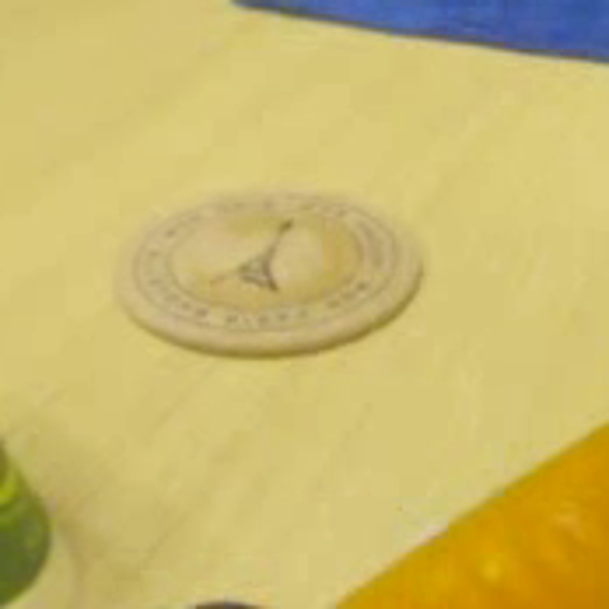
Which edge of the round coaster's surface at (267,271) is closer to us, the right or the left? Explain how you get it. Normal (right, down, forward): x=-0.13, y=-0.80, z=-0.58
Result: Right
